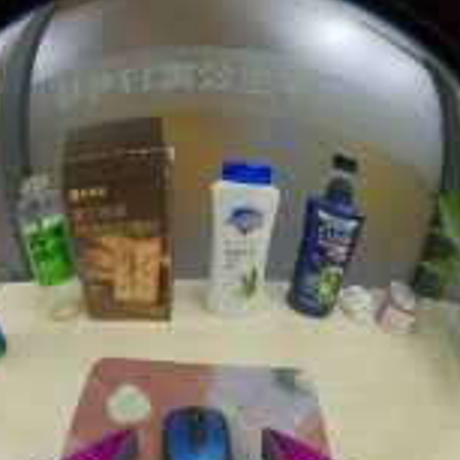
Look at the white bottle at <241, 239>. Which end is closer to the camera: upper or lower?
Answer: upper
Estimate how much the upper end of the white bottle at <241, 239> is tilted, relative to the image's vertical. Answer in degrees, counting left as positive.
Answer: -6
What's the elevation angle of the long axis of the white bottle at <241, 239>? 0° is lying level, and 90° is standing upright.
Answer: 89°
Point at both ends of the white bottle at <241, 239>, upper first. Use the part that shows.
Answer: <248, 164> and <232, 315>
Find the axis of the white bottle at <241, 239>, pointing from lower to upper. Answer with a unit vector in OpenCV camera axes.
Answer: x=0.08, y=-0.94, z=-0.32
